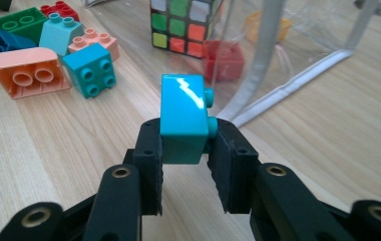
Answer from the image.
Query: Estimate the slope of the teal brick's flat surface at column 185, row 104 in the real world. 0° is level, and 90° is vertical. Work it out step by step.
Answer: Normal (right, down, forward): (0.07, -0.41, -0.91)
Up: (0.11, -0.60, -0.79)
Result: 13 degrees
